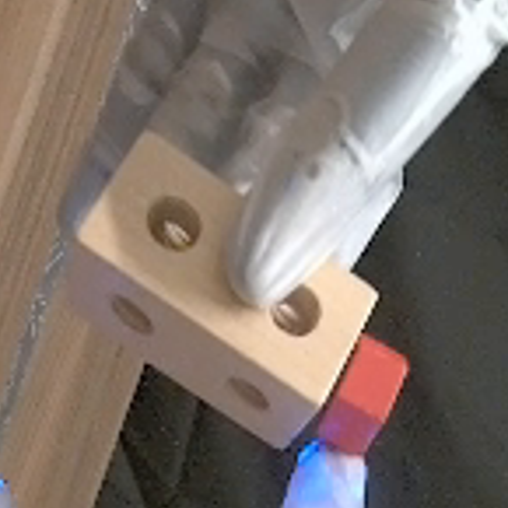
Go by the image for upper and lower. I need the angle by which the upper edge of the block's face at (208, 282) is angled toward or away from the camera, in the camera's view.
28 degrees away from the camera
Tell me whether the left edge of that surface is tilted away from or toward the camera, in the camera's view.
toward the camera
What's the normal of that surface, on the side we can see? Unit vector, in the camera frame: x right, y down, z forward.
x=0.21, y=-0.48, z=-0.85
